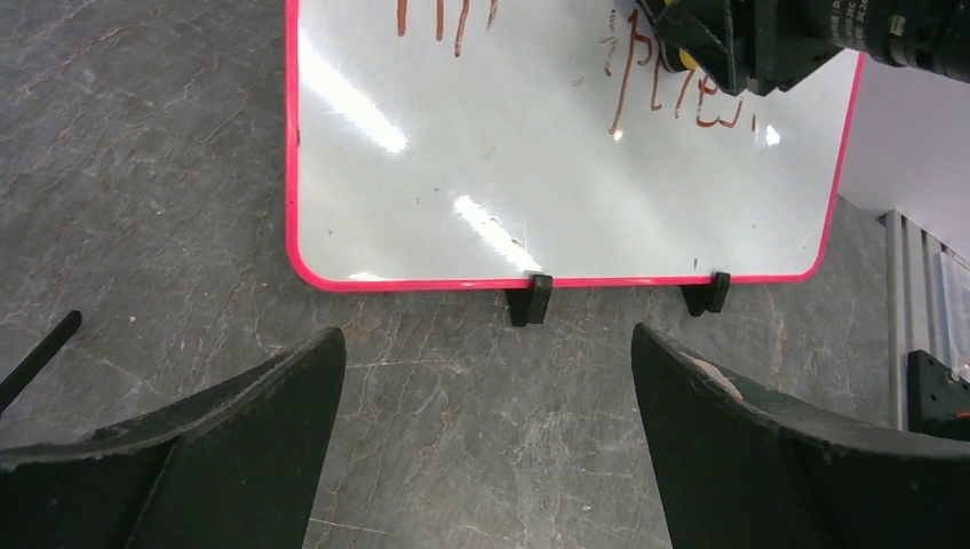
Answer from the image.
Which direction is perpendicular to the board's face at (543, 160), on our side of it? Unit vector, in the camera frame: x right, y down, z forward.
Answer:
x=0.39, y=0.21, z=-0.90
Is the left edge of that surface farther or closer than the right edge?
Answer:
Closer
